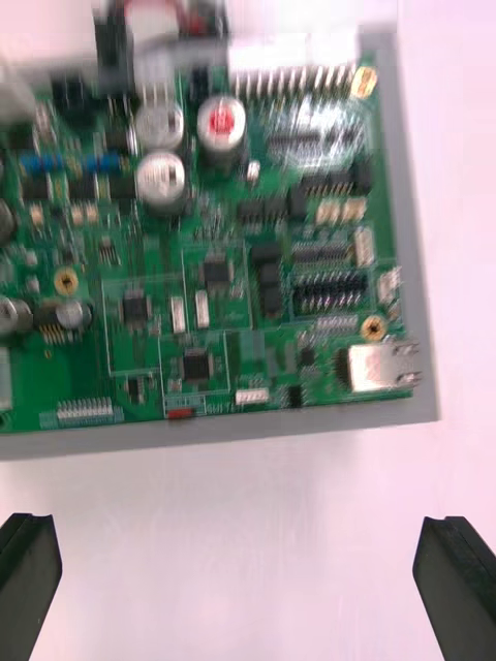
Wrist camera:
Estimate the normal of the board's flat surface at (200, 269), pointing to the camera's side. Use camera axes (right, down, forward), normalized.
x=-0.02, y=-0.01, z=-1.00

